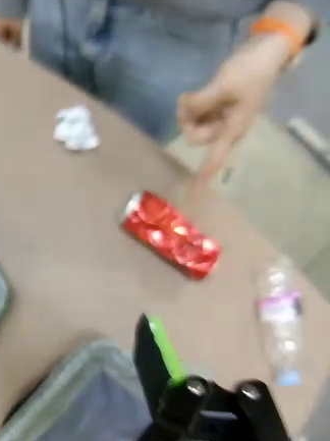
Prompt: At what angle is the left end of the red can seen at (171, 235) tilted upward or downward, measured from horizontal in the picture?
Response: 39° up

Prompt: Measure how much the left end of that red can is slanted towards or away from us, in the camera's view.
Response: 8° towards

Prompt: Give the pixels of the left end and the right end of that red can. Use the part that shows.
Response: (129, 201) and (212, 269)

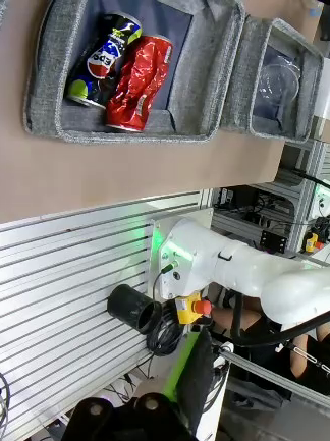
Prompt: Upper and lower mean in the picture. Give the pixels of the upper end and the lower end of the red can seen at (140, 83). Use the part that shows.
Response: (160, 36) and (122, 130)

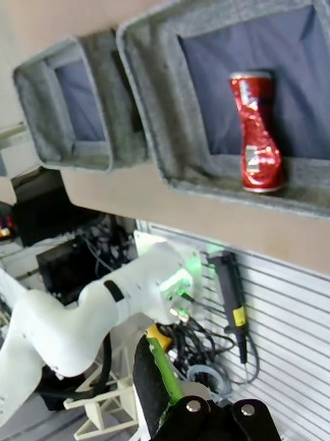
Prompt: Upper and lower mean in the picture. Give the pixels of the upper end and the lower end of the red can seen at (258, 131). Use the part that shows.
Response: (250, 71) and (261, 192)

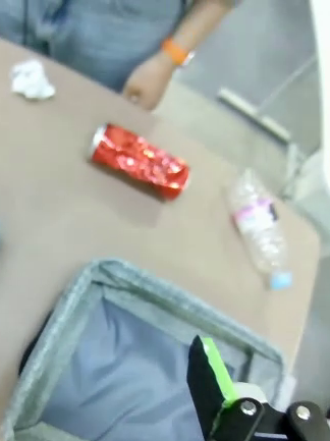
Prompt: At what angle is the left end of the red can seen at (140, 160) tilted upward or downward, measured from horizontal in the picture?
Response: 27° up

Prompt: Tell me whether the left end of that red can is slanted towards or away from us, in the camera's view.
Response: towards

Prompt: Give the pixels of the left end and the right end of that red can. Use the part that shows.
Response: (93, 136) and (187, 185)

